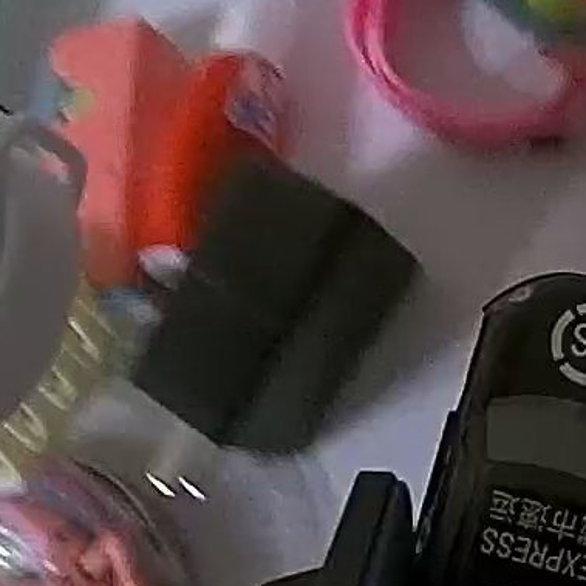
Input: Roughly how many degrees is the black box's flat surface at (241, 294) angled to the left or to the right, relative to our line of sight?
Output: left by 27 degrees
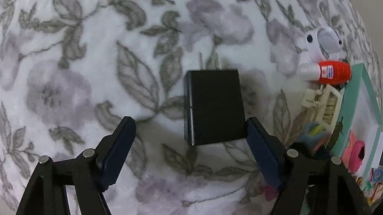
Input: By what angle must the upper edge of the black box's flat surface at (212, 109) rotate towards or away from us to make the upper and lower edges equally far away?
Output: turn it towards us by 6 degrees
